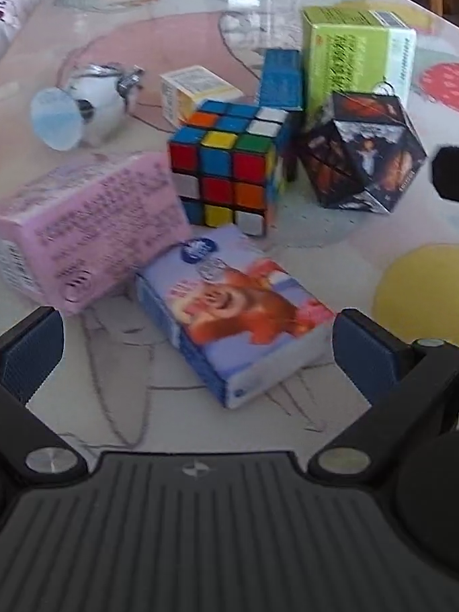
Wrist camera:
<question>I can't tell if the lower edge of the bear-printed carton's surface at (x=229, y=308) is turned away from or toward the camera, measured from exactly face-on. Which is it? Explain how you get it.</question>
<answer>Normal (right, down, forward): [-0.02, -0.62, -0.78]
Result: toward</answer>
